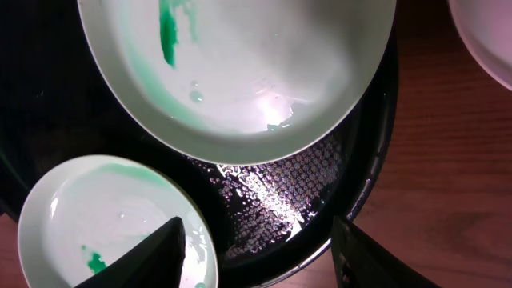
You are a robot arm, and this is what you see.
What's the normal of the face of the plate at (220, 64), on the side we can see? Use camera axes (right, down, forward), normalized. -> (-0.18, 0.32, -0.93)
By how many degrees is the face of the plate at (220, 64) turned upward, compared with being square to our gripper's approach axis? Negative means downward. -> 5
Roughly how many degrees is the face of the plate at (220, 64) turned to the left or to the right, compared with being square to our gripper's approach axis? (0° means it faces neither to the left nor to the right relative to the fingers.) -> 10 deg to the left
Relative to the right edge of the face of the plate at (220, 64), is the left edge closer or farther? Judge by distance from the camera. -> Farther
